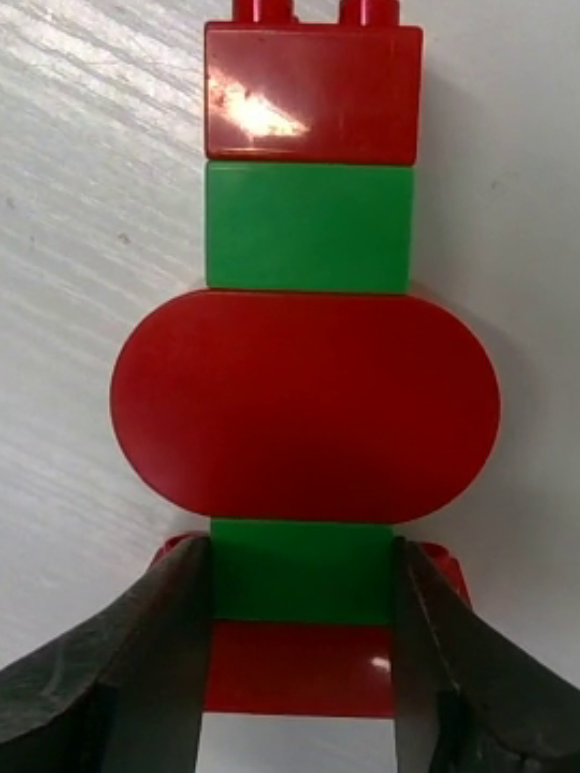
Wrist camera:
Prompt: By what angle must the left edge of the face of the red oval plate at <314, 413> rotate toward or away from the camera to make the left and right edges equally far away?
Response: Turn it toward the camera by 3 degrees

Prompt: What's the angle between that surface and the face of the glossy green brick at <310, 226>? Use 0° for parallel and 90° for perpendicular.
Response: 1 degree

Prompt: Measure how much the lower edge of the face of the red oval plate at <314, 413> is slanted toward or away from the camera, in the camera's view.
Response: Away from the camera by 14 degrees

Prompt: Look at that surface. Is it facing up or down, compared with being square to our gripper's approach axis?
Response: Up

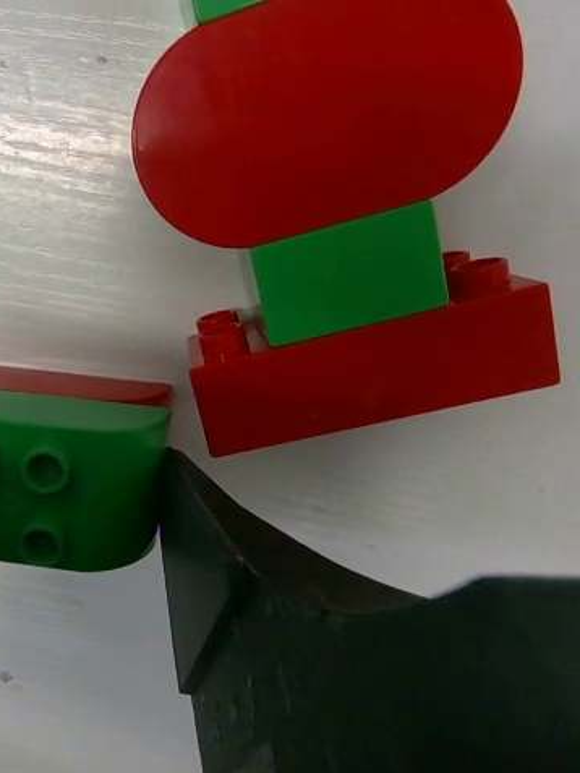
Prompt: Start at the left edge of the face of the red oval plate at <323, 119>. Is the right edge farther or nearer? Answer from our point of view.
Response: Farther

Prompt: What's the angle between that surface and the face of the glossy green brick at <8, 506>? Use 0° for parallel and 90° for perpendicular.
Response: 8 degrees

